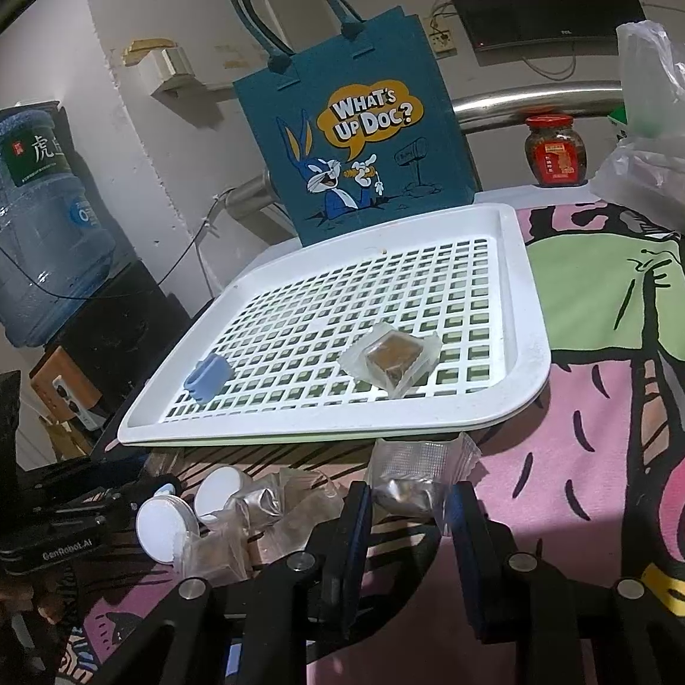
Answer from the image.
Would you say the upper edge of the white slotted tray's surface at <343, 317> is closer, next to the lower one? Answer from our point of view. nope
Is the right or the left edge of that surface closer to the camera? right
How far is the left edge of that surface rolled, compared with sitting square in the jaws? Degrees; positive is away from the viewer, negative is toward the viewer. 18
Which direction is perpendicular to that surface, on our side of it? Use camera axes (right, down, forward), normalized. (-0.41, -0.77, -0.49)
